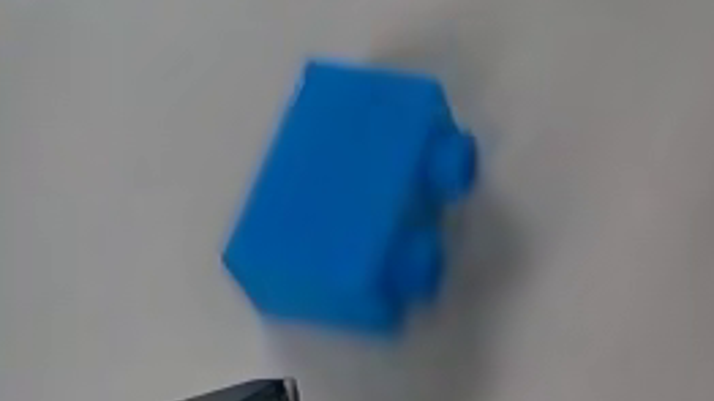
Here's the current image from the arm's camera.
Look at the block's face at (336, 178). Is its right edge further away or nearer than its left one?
Nearer.
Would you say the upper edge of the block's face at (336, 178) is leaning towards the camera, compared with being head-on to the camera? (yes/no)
No.
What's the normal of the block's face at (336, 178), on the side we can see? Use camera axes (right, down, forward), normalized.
(-0.22, -0.47, -0.85)
